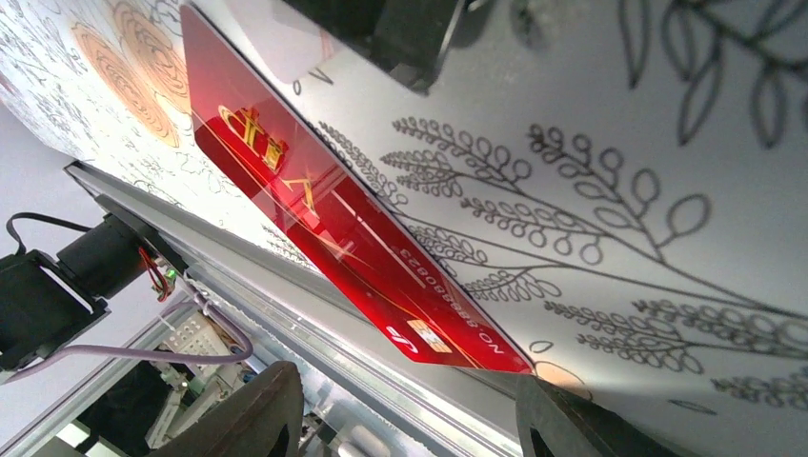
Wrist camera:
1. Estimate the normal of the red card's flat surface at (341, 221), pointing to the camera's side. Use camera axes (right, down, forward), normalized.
(-0.59, 0.64, -0.48)
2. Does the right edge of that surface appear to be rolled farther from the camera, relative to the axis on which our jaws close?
nope
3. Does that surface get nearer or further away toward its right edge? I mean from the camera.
nearer
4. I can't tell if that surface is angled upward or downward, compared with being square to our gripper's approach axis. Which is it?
downward
